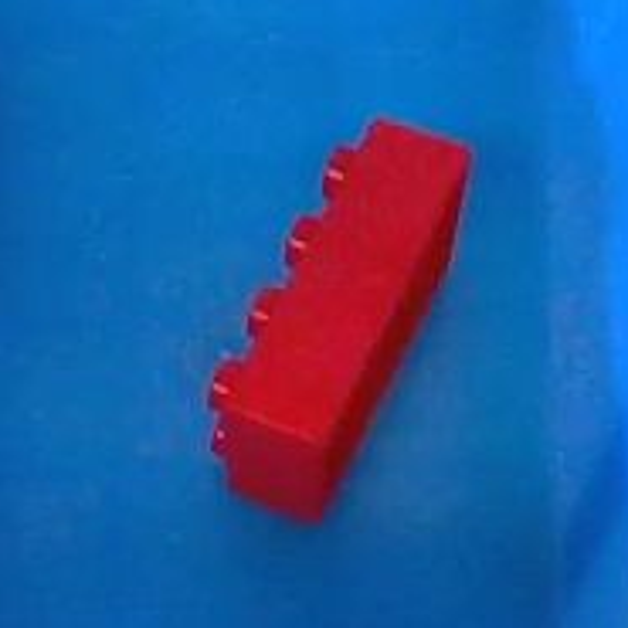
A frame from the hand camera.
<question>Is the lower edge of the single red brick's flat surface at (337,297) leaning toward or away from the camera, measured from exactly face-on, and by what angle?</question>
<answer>Toward by 33 degrees</answer>
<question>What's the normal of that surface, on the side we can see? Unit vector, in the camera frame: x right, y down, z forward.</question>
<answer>[0.04, -0.54, -0.84]</answer>
